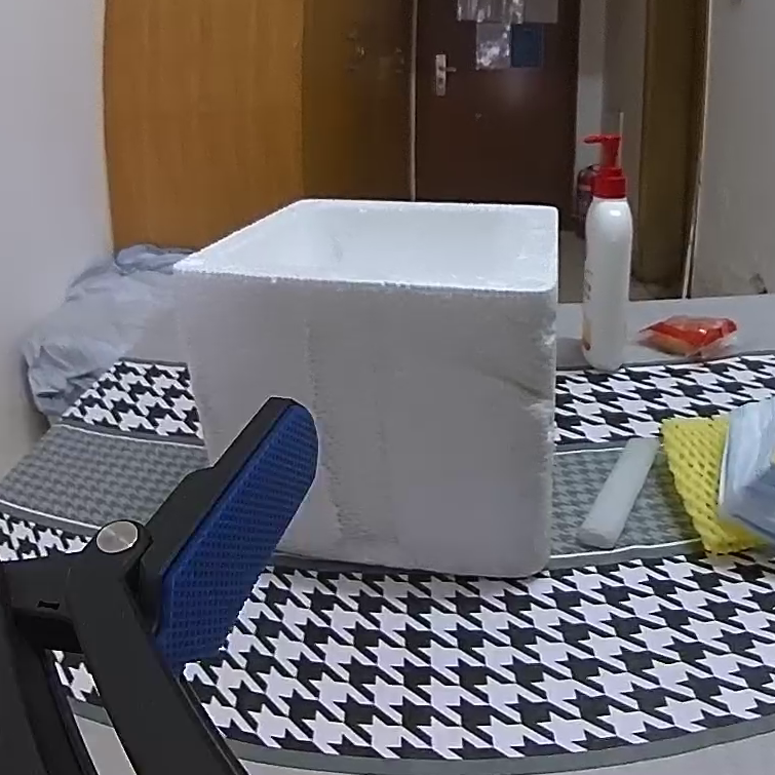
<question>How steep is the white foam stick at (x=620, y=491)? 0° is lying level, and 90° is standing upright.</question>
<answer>1°.</answer>
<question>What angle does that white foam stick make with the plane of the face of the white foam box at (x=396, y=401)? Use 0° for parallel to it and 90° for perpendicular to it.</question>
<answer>68°.</answer>
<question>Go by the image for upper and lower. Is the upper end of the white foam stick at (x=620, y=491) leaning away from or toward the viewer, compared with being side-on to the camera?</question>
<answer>Away from the viewer.</answer>
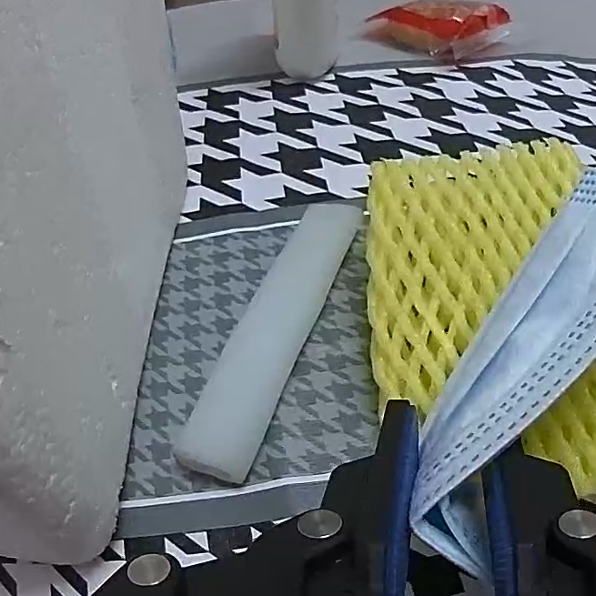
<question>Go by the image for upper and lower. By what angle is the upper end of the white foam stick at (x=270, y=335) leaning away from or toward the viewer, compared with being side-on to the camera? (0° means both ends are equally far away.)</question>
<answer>34° away from the viewer.</answer>
